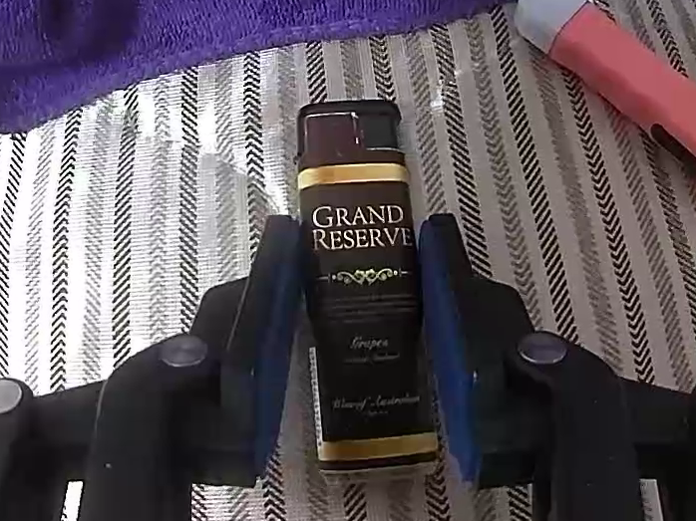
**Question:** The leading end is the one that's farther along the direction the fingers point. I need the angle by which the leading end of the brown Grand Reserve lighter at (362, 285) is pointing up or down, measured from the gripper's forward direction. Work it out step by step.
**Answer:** Ends: upper (345, 100); lower (380, 469)
Axis, lower to upper (right, down, forward): (-0.09, -0.98, 0.20)
Fingers: (0.00, -0.54, 0.84)
Result: 46° up

